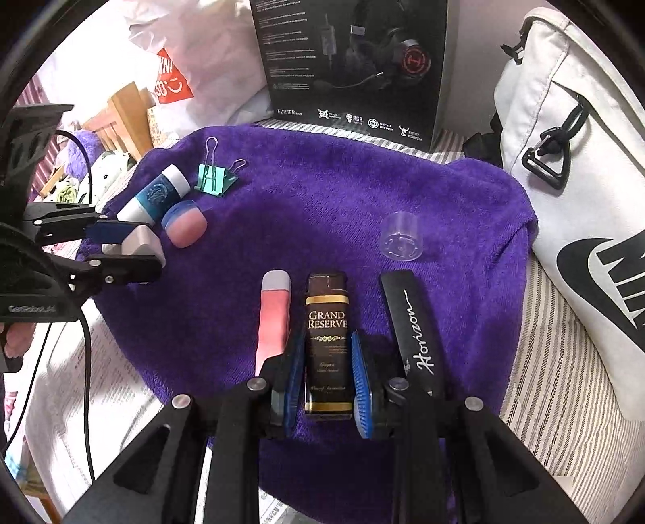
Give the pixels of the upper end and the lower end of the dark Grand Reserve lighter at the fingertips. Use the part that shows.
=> [325, 271] and [329, 419]
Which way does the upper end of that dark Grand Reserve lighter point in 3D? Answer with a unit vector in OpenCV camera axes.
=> (-0.01, -0.86, 0.52)
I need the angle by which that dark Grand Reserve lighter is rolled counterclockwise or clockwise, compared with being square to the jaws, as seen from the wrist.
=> Counterclockwise by 2°.
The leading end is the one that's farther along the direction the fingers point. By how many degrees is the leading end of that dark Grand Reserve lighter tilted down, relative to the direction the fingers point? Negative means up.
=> -47
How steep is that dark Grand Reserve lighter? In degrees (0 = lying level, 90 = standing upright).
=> 3°.
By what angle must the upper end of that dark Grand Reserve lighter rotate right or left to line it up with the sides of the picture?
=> Turn it right by 1°.
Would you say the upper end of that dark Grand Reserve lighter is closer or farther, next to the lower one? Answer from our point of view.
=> Farther.
